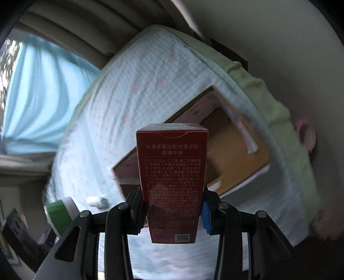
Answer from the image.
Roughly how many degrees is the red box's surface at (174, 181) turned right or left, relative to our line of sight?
1 degree left.

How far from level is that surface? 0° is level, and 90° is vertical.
29 degrees.

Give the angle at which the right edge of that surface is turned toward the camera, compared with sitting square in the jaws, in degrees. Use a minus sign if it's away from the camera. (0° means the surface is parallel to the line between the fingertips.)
2

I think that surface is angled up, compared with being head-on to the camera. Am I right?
No.

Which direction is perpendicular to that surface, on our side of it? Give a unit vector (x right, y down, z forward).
(-0.04, 0.19, -0.98)

